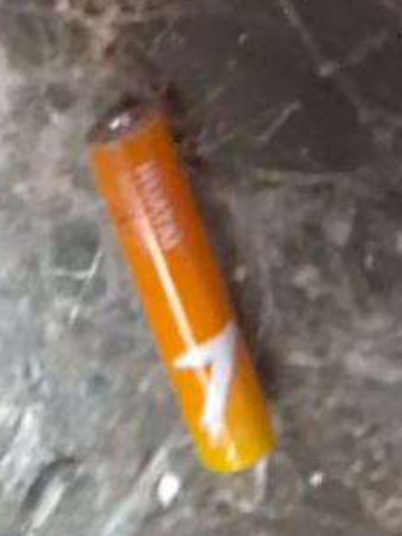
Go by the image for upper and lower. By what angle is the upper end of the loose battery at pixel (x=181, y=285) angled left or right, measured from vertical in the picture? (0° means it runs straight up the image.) 18 degrees left
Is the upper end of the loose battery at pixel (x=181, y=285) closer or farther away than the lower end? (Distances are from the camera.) Closer
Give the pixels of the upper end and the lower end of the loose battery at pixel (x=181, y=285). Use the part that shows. (x=123, y=110) and (x=243, y=473)
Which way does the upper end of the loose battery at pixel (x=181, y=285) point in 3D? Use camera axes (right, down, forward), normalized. (-0.31, -0.89, -0.33)
